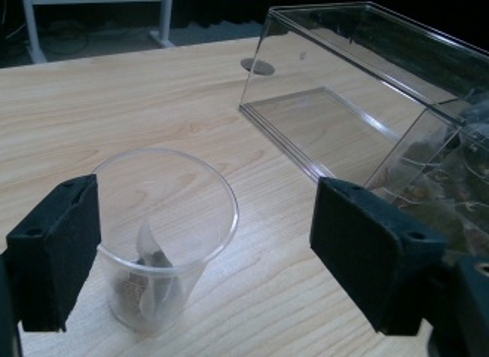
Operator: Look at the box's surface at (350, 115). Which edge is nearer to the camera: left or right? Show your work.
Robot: Normal (right, down, forward): [-0.76, 0.28, -0.59]
Result: The right edge.
